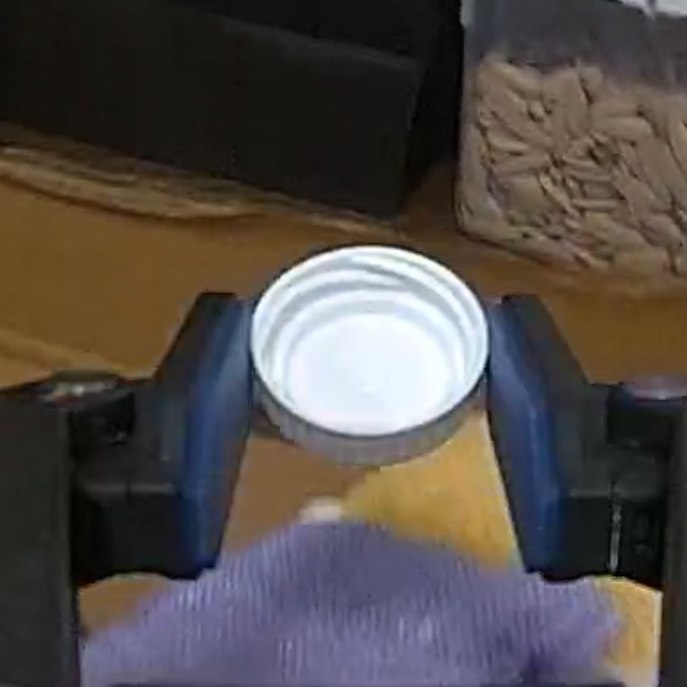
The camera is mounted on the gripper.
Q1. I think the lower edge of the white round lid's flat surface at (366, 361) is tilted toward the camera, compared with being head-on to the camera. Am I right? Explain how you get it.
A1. Normal (right, down, forward): [0.00, -0.42, -0.91]
Result: Yep.

